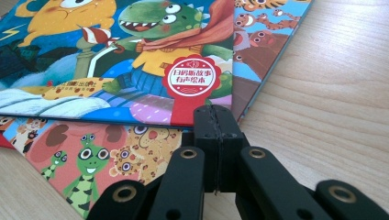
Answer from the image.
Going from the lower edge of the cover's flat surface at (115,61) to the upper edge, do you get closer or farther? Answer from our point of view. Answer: Farther.
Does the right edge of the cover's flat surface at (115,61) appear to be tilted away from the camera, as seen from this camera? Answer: No.
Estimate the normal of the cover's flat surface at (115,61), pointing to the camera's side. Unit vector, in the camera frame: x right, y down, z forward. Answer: [-0.11, -0.49, -0.87]
